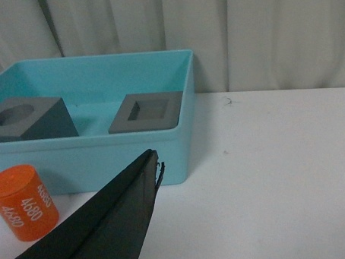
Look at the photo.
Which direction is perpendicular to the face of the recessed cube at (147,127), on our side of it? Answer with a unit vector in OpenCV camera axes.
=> [-0.14, -0.78, -0.61]
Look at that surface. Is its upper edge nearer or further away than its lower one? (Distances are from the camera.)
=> Further away
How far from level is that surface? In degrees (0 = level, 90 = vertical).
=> 1°
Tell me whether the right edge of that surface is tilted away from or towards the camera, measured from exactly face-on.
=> Towards
